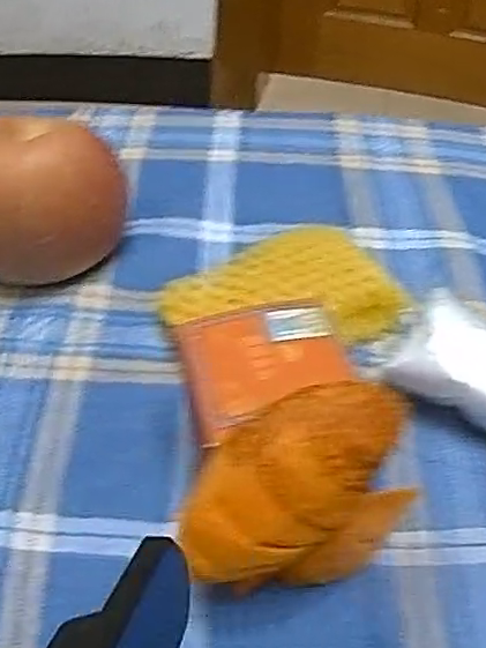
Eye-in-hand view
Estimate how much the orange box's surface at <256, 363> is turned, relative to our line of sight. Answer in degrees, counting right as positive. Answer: -1
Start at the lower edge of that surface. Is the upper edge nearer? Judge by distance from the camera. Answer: no
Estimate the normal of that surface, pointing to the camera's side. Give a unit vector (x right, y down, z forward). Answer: [-0.02, -0.70, -0.72]
